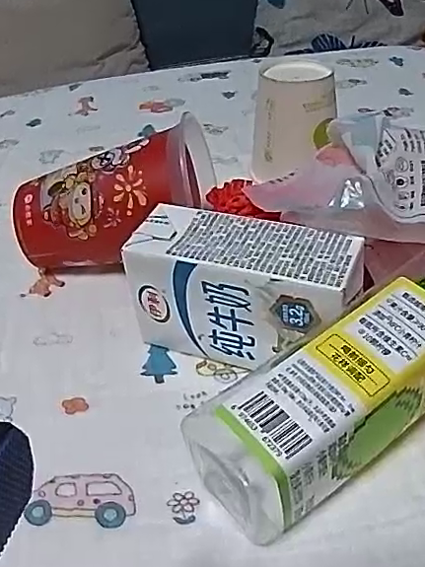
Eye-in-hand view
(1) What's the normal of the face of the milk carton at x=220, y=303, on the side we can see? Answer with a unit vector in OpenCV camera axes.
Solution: [-0.41, 0.60, -0.69]
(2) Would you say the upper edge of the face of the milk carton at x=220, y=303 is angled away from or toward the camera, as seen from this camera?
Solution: toward
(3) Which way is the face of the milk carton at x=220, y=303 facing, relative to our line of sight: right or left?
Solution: left
